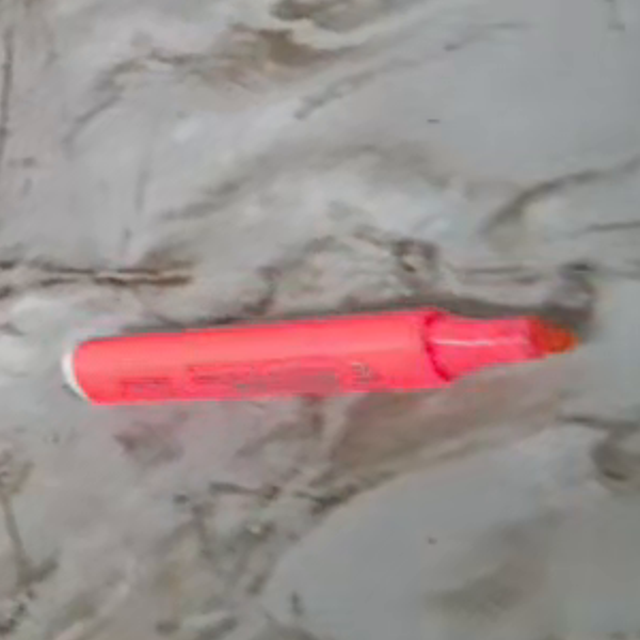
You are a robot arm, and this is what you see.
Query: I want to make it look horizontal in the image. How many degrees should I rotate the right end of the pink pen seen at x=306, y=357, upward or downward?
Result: Turn it 4° downward.
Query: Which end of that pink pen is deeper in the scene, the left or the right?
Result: The left end.
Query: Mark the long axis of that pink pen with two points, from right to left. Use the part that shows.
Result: x=574, y=336 and x=65, y=376
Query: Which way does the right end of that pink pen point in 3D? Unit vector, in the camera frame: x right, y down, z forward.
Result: (0.85, -0.11, -0.51)
